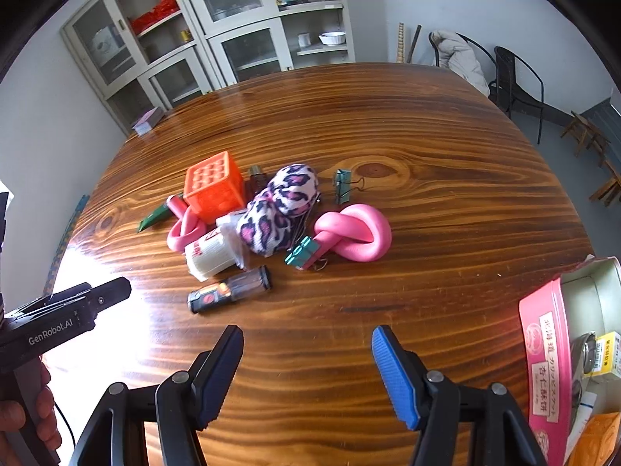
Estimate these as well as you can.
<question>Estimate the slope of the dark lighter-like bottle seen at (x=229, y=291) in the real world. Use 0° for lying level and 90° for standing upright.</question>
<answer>3 deg.</answer>
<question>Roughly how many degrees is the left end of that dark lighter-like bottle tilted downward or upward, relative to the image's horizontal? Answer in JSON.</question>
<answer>{"direction": "down", "degrees": 18}</answer>
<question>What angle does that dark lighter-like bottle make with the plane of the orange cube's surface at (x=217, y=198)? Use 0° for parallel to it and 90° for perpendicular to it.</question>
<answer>0 deg.</answer>
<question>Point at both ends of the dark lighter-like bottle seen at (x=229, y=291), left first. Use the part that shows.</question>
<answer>(x=187, y=305) and (x=271, y=277)</answer>
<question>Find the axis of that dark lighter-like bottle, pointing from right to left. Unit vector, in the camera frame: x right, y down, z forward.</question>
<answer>(-0.95, 0.30, -0.08)</answer>
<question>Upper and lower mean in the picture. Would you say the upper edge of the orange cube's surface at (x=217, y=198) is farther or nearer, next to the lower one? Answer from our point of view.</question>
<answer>Nearer.</answer>
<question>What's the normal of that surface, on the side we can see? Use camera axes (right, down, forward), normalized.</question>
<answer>(0.28, 0.72, -0.63)</answer>
